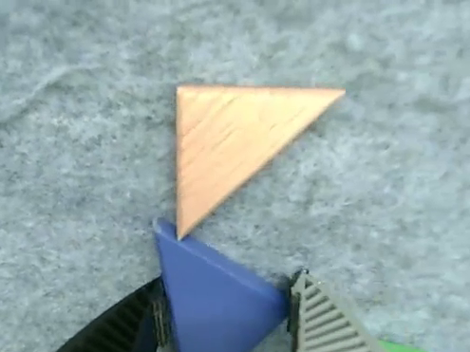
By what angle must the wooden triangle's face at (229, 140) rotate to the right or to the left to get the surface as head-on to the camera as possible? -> Turn it to the left by 3 degrees
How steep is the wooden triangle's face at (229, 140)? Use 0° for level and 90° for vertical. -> 3 degrees
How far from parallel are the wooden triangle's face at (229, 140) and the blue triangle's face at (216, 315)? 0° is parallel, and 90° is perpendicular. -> 3 degrees
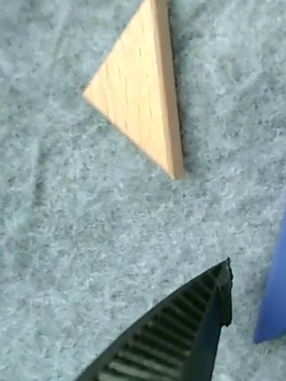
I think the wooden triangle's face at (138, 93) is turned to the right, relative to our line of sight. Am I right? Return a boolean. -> False
